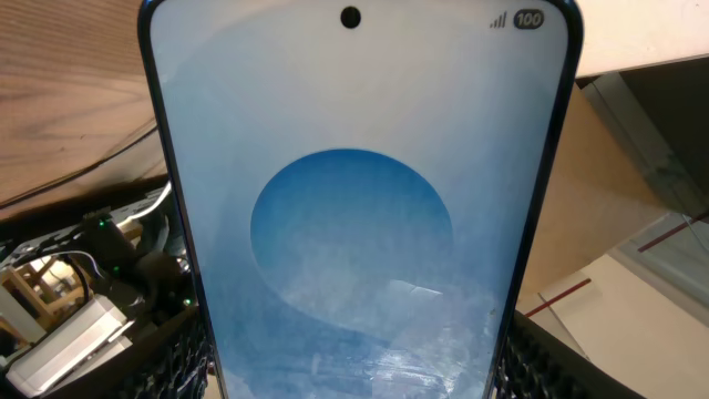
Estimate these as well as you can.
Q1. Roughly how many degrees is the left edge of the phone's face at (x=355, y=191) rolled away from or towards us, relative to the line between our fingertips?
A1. away from us by 2 degrees

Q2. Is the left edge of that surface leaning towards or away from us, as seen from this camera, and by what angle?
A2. away from us by 3 degrees

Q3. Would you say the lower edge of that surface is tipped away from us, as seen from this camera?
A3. yes

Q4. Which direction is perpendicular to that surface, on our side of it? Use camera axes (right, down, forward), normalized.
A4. x=-0.05, y=0.38, z=-0.92

